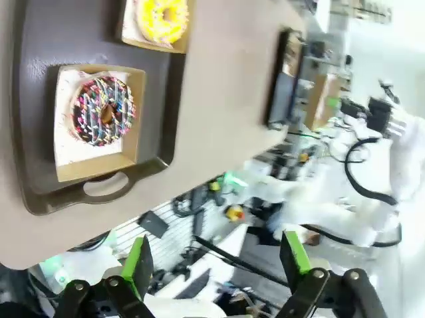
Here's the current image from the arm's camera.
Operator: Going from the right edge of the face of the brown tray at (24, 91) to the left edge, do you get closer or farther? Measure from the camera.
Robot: Closer
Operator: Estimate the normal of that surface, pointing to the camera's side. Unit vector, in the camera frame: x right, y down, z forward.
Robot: (0.80, 0.33, -0.51)
